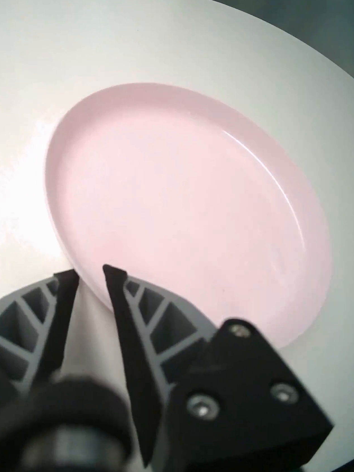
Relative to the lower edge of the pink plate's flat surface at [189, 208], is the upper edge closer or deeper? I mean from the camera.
deeper
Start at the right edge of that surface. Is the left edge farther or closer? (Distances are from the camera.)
closer
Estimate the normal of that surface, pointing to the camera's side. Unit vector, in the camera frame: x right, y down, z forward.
x=0.40, y=-0.40, z=-0.82
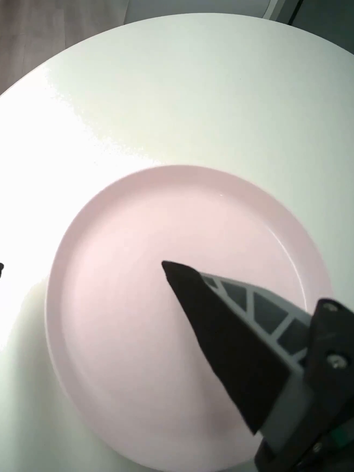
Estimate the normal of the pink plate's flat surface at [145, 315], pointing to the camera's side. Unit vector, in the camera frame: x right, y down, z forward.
x=0.32, y=-0.36, z=-0.88
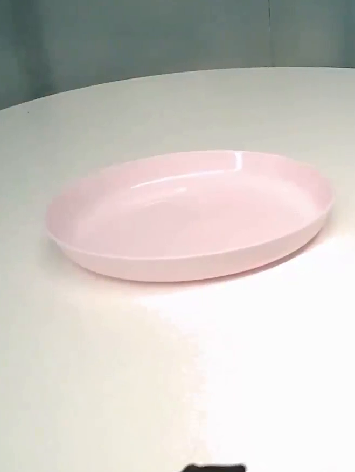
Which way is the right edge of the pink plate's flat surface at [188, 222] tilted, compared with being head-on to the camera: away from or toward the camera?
toward
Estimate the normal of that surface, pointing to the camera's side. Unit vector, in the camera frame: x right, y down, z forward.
x=-0.15, y=-0.89, z=-0.43
